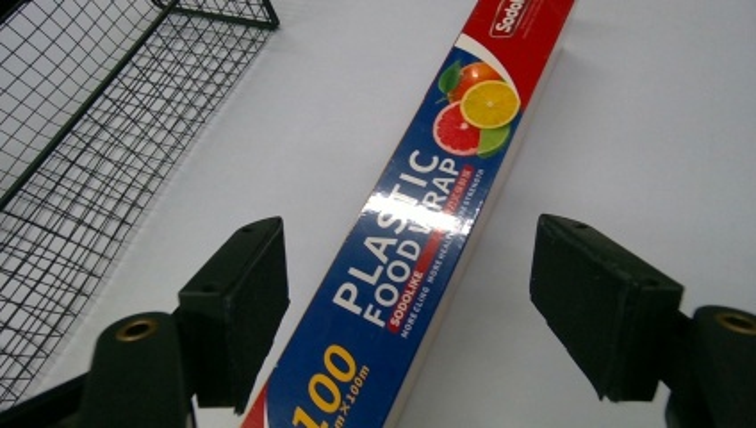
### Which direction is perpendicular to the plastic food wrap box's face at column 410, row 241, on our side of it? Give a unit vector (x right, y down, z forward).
[-0.16, -0.41, -0.90]

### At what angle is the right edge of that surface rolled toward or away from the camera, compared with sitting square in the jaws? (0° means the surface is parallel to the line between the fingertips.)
10 degrees toward the camera

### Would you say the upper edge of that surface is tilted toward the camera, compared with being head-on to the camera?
no

